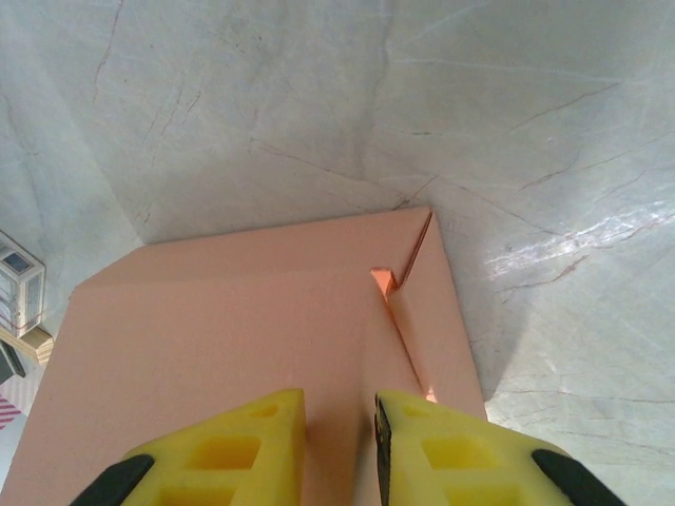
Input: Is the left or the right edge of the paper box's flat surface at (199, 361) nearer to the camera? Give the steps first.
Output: Normal (right, down, forward): (-0.48, -0.41, -0.78)
Result: Right
